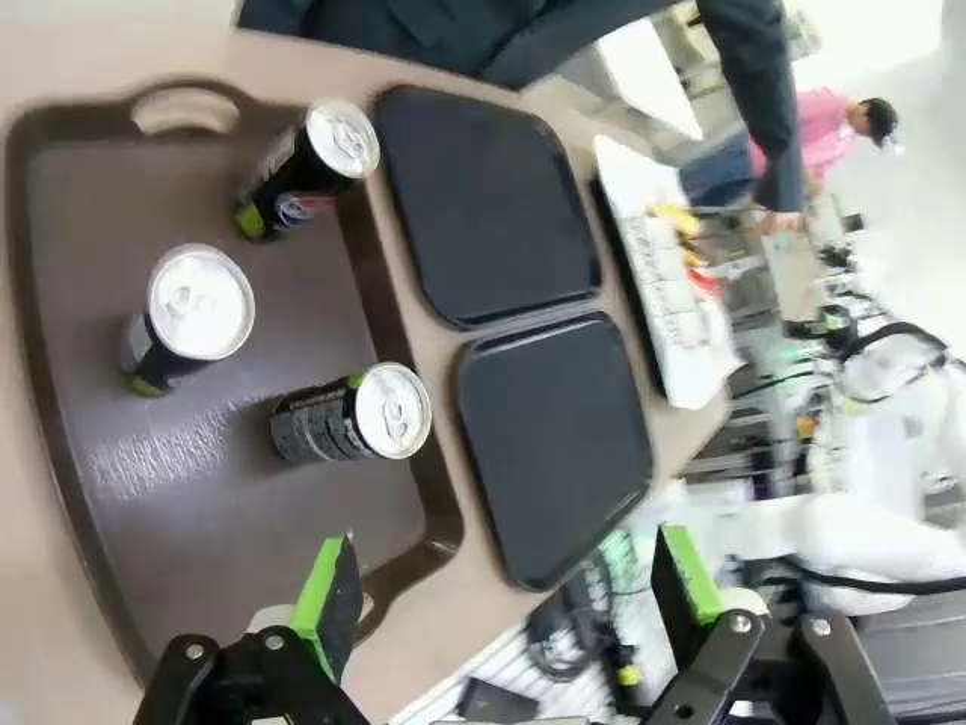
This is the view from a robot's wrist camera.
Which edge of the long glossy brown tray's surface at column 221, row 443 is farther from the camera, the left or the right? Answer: the right edge
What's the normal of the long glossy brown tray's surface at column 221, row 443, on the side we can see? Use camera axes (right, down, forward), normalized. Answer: [0.71, -0.18, -0.68]
